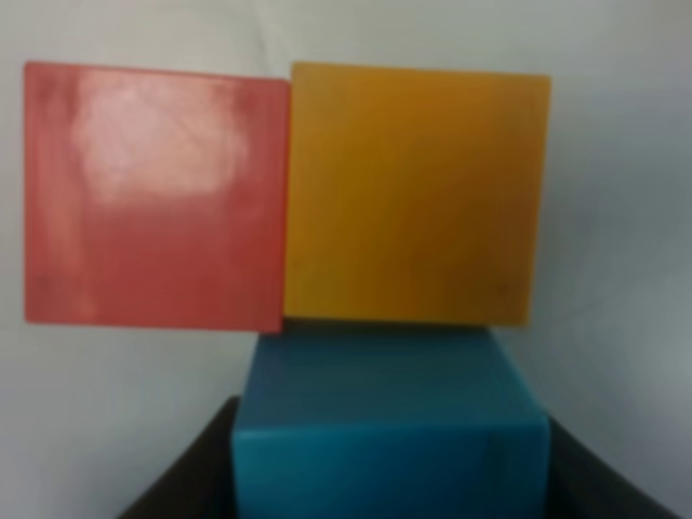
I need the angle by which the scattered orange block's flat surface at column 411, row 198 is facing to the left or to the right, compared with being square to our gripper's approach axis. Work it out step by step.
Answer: Normal (right, down, forward): (0.06, 0.18, -0.98)
Fingers: (-0.03, -0.38, 0.92)
Result: 2 degrees right
